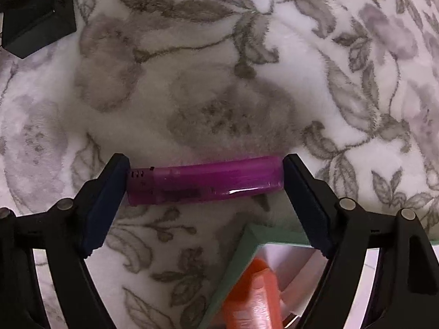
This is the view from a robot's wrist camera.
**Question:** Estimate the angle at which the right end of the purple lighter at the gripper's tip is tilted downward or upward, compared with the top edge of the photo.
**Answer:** 6 degrees up

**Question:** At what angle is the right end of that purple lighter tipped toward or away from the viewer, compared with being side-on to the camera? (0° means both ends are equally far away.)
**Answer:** 0 degrees

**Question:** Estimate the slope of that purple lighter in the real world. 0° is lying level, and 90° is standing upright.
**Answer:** 0 degrees

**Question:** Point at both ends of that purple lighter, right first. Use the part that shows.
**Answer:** <283, 171> and <126, 187>

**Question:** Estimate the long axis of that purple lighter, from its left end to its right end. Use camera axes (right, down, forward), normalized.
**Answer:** (0.99, -0.12, 0.07)

